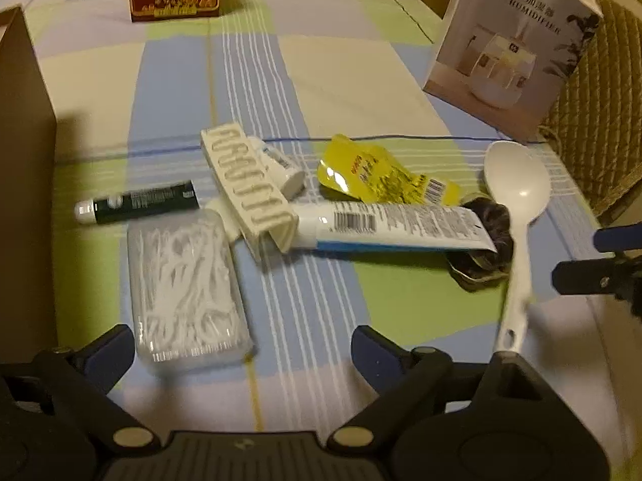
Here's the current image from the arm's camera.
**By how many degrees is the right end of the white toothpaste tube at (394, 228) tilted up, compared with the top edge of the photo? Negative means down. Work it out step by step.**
Ends: right (495, 229); left (291, 228)
Result: 0

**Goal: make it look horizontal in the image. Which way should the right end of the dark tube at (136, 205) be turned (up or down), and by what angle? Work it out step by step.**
Ends: right (197, 193); left (75, 217)
Result: Turn it 11° down

